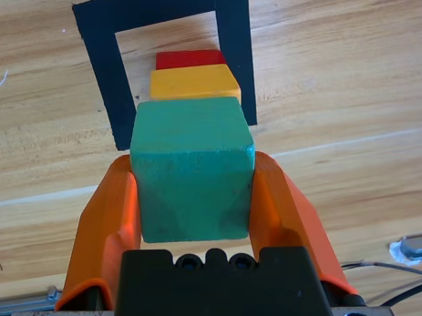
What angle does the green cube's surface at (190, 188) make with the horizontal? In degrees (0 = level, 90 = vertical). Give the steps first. Normal (right, down, forward): [0.08, 0.53, -0.84]
Up: [0.12, 0.54, -0.83]
Result: 2 degrees.
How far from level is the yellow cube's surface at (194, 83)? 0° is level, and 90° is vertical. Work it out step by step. Normal (right, down, forward): [-0.03, -0.82, -0.57]
Up: [0.12, 0.54, -0.83]
Result: 89 degrees.
